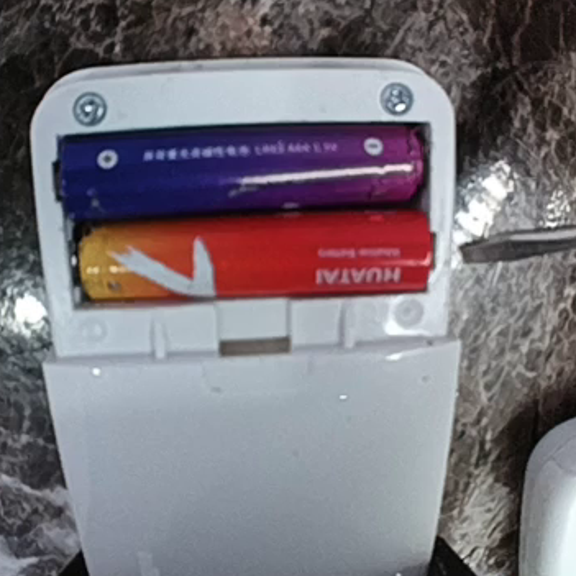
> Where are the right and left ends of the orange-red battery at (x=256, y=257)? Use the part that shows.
(x=433, y=253) and (x=79, y=262)
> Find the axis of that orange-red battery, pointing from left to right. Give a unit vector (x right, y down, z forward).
(0.99, -0.03, 0.10)
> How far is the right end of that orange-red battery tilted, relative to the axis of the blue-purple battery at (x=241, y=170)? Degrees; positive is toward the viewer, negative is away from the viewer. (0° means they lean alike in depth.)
2
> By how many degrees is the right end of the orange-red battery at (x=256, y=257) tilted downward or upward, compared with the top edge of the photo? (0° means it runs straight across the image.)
2° up.
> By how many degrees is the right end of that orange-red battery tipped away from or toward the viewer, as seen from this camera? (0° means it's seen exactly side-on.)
3° away.
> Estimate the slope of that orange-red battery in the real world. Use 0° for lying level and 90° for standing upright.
1°.
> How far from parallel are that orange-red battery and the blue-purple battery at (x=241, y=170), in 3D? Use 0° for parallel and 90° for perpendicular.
3°.
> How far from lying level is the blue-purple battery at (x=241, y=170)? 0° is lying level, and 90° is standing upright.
2°.
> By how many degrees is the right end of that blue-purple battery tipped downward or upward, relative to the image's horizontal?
3° up.
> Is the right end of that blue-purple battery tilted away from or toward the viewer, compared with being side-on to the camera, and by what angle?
4° away.
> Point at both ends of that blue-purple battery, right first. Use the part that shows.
(x=424, y=164) and (x=58, y=183)
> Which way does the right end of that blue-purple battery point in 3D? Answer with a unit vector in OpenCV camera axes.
(0.99, -0.07, 0.13)
